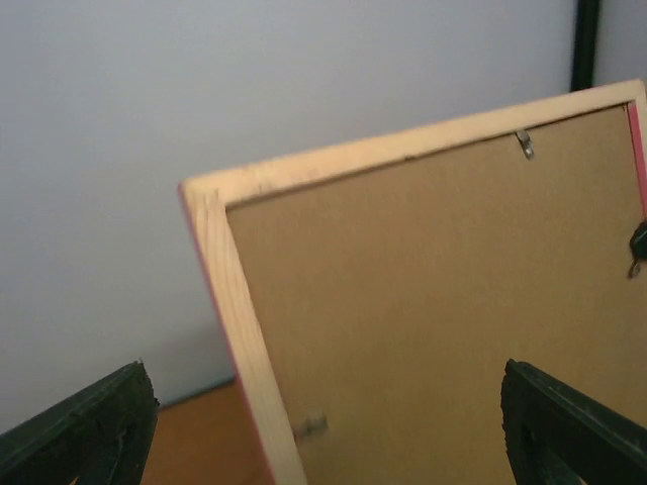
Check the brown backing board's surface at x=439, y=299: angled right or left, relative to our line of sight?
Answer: right
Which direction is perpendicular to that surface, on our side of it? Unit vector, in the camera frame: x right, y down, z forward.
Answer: (0.43, 0.03, -0.90)
